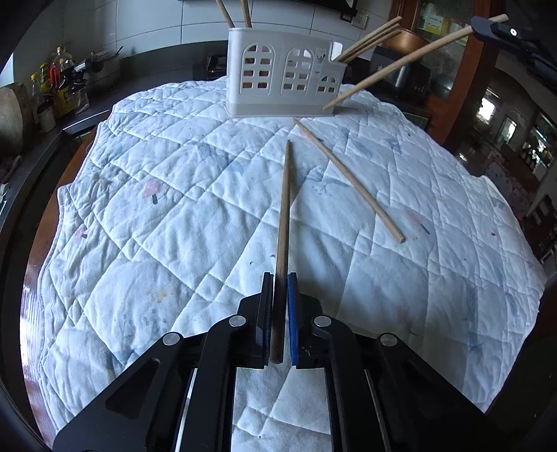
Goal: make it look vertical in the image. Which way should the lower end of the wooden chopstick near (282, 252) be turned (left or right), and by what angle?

Turn it right by 3°

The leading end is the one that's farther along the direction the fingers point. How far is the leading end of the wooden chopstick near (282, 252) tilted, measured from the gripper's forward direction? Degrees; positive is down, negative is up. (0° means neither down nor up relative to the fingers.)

-31

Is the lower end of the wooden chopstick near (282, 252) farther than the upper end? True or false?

False

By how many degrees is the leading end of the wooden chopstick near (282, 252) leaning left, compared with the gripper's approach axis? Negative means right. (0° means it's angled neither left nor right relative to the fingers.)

-3

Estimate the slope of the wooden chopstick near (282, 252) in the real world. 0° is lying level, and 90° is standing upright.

5°

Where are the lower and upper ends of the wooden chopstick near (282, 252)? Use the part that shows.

(276, 363) and (287, 140)

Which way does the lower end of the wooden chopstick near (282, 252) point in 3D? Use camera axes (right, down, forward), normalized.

(-0.05, 0.72, -0.69)

